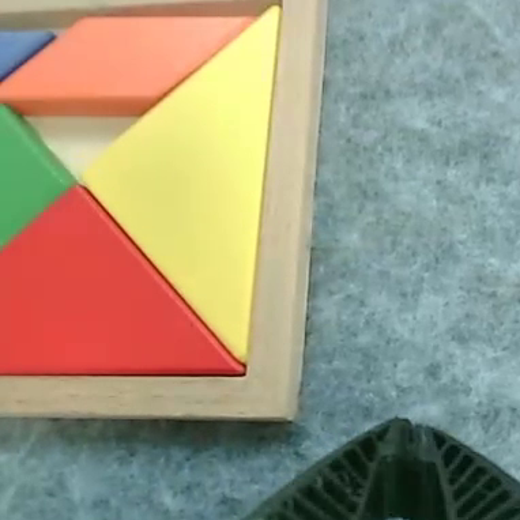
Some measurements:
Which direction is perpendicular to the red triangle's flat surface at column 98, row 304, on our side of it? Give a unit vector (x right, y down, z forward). (-0.38, -0.27, -0.88)
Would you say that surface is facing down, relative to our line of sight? nope
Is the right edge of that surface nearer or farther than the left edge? nearer
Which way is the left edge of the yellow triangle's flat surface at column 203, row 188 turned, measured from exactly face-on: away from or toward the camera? away
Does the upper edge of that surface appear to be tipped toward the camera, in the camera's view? nope
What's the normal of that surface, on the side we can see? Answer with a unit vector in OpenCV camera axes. (-0.34, -0.31, -0.88)
